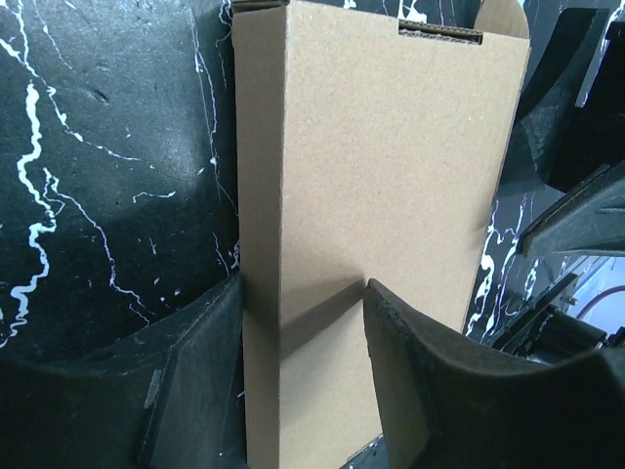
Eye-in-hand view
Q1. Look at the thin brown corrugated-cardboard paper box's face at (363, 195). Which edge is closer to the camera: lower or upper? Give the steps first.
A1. Normal (right, down, forward): [0.61, 0.34, -0.71]
Result: upper

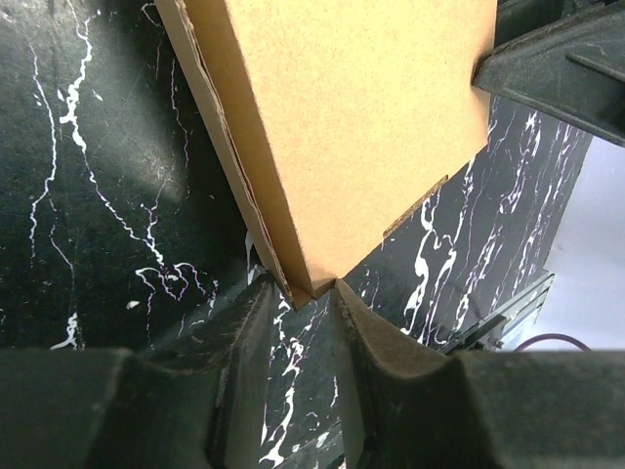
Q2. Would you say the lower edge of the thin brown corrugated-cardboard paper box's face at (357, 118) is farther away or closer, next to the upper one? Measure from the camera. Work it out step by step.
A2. Normal (right, down, forward): [0.69, 0.32, -0.64]
Result: farther away

